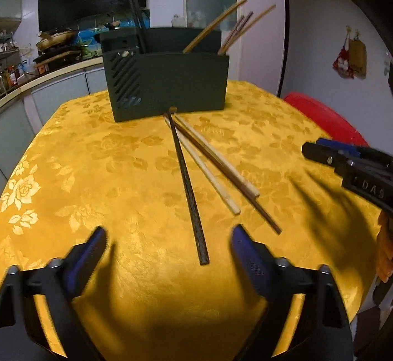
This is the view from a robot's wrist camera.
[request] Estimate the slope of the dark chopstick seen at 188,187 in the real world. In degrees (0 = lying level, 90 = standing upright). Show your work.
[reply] Ends: lower 205,264; upper 168,110
Axis, upper to lower (right, down, forward): x=0.21, y=0.70, z=-0.68
Up: x=0.08, y=-0.69, z=-0.72
Result: 1 deg
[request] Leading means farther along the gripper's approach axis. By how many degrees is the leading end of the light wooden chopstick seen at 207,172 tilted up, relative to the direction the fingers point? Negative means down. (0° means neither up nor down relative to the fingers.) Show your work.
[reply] Ends: upper 175,131; lower 237,215
Axis, lower to upper (right, down, forward): x=-0.43, y=-0.66, z=0.61
Fingers: x=-0.16, y=-0.25, z=0.95
Result: 29
